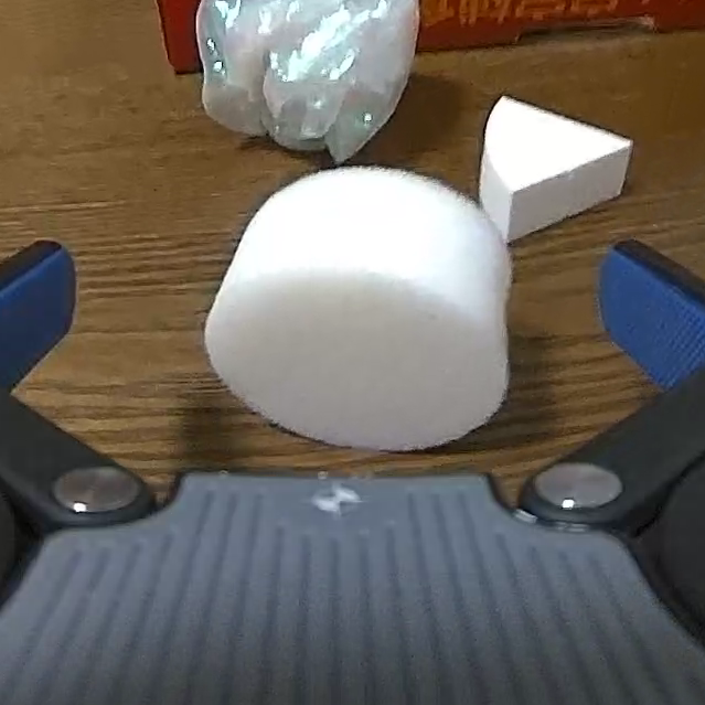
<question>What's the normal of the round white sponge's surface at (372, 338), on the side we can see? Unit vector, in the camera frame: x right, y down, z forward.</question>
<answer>x=-0.21, y=0.74, z=-0.63</answer>
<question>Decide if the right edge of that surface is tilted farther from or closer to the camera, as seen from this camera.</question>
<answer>closer</answer>
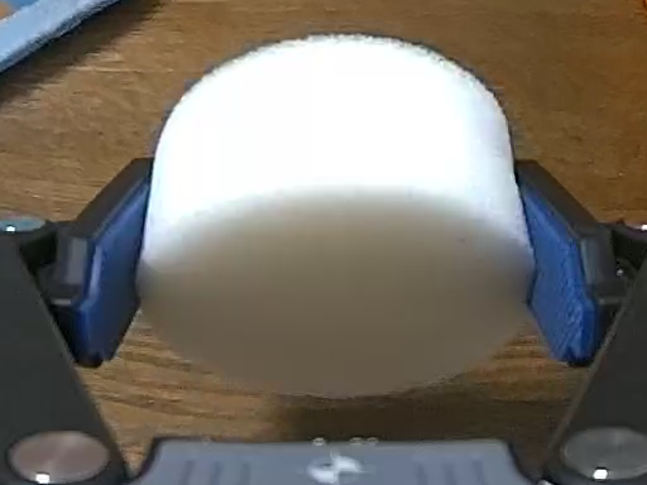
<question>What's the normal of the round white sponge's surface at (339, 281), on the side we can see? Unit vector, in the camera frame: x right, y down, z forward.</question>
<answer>x=0.01, y=0.73, z=-0.68</answer>
